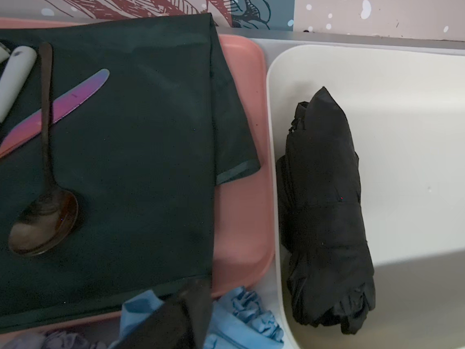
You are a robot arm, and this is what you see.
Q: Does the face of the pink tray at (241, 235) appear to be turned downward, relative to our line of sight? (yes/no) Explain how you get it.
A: Normal (right, down, forward): x=-0.11, y=-0.36, z=-0.92
Result: no
